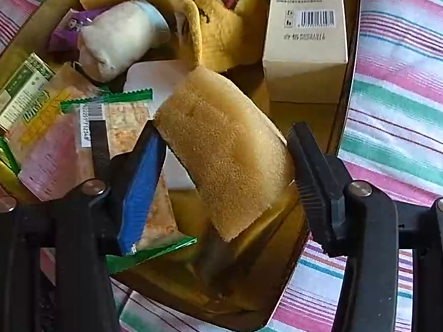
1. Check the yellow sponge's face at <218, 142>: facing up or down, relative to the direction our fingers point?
up
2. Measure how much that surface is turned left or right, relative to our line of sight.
left by 23°
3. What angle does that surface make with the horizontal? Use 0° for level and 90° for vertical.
17°
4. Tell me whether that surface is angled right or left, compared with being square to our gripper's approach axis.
left
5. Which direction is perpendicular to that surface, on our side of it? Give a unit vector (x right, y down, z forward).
[-0.37, -0.06, -0.93]
